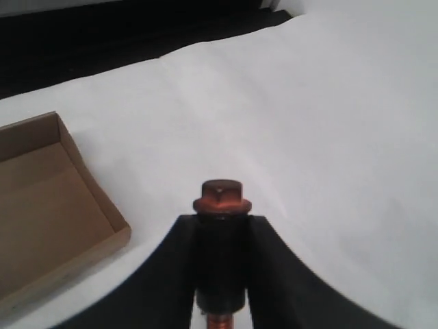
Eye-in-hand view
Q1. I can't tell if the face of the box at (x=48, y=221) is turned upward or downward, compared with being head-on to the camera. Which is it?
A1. up

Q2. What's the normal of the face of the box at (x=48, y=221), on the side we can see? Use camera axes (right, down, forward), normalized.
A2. (0.35, -0.51, -0.79)

